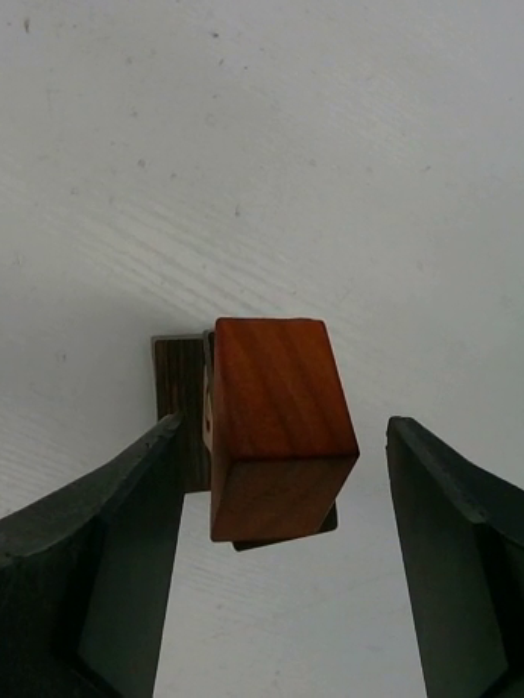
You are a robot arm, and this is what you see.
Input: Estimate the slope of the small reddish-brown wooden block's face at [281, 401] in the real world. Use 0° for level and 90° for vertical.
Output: 35 deg.
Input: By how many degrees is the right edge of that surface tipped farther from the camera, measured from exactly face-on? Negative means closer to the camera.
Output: 13
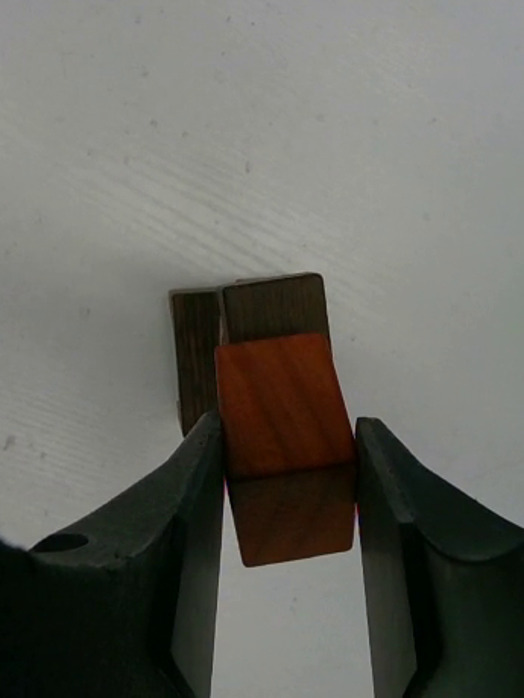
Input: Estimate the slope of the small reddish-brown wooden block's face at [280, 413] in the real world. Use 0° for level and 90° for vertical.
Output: 40 deg.
